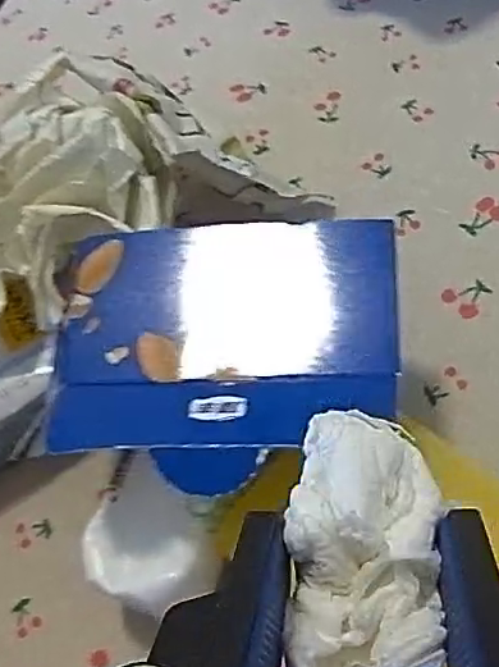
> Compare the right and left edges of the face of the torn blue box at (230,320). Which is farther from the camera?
the left edge
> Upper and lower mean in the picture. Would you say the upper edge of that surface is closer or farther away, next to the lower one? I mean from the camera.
farther away
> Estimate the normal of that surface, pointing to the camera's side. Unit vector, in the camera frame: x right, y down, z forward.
[-0.30, -0.42, -0.86]
